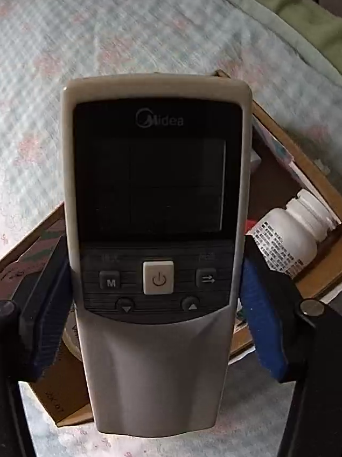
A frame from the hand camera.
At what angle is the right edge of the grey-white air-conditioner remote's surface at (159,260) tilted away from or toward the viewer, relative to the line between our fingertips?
away from the viewer by 1°

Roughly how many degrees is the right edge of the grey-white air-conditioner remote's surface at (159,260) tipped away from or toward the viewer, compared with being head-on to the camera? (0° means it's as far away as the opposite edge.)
away from the viewer by 2°

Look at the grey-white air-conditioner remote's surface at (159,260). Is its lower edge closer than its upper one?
nope

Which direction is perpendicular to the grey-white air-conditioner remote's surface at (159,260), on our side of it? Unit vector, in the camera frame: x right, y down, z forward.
x=0.07, y=0.28, z=-0.96

